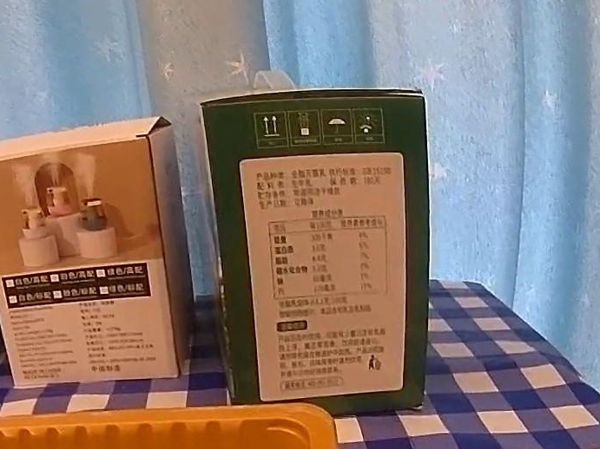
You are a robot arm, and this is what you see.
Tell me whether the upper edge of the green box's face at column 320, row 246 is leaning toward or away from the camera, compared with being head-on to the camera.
toward

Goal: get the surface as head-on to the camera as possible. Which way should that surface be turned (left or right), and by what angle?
turn it left by 12 degrees

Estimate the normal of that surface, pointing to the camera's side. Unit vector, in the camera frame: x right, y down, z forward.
[0.18, 0.21, -0.96]

